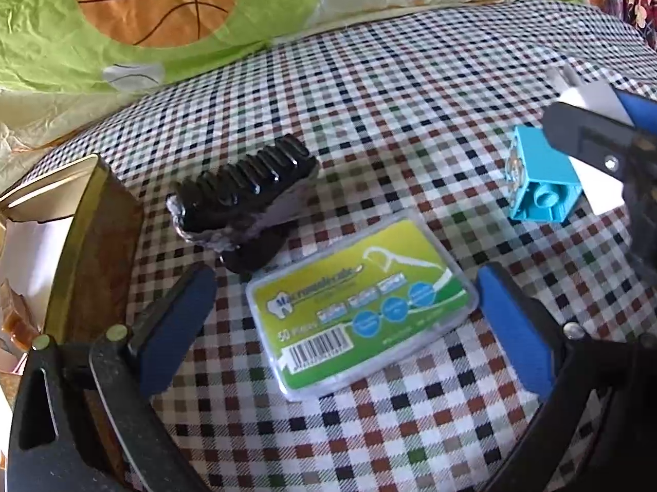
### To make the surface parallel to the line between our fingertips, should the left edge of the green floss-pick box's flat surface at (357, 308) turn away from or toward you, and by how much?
Turn it 10° toward me.

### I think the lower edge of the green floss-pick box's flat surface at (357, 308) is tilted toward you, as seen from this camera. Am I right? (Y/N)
Y

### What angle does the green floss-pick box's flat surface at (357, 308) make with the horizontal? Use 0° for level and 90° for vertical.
2°.

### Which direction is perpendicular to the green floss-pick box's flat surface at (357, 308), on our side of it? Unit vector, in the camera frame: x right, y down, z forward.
[-0.20, -0.46, -0.87]

